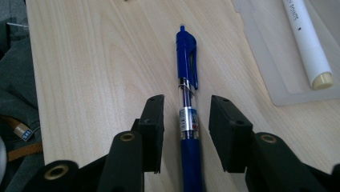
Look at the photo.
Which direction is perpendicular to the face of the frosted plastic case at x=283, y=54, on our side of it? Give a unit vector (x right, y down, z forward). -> x=-0.06, y=-0.41, z=-0.91
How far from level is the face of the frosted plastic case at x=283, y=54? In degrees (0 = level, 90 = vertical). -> 0 degrees
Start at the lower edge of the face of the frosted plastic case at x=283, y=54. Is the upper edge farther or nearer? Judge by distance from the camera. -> farther
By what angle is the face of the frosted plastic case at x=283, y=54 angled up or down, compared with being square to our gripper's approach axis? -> up by 42 degrees
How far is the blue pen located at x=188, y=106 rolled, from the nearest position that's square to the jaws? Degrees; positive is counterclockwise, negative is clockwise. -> 0
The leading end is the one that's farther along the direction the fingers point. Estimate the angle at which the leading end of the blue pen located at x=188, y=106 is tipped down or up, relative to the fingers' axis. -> up by 47 degrees
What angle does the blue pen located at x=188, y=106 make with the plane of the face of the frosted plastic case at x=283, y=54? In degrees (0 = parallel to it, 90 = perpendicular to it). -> 1 degree
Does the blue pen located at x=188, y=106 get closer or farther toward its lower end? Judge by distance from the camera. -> closer
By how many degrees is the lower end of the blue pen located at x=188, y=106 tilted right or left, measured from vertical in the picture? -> right by 2 degrees
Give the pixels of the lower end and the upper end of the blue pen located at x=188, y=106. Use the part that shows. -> x=192, y=191 and x=185, y=25
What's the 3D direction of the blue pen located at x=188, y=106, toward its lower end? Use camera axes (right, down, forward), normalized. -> x=0.00, y=0.91, z=-0.42
